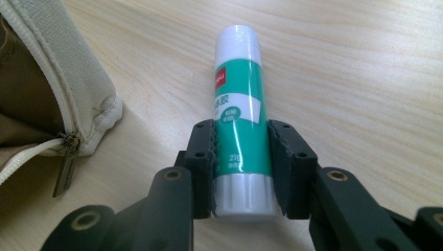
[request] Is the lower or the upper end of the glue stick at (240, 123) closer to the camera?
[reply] lower
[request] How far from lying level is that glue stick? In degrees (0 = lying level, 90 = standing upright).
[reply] 3°
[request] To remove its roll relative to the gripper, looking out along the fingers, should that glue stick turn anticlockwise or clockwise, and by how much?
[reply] turn it 2° anticlockwise
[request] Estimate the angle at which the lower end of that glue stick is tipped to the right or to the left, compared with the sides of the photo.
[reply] 0°
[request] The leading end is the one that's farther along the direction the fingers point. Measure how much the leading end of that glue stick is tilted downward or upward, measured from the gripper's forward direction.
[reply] 47° up
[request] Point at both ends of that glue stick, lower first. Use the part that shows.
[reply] (240, 221) and (239, 25)
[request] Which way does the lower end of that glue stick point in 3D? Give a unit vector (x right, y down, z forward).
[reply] [-0.03, 0.90, -0.43]
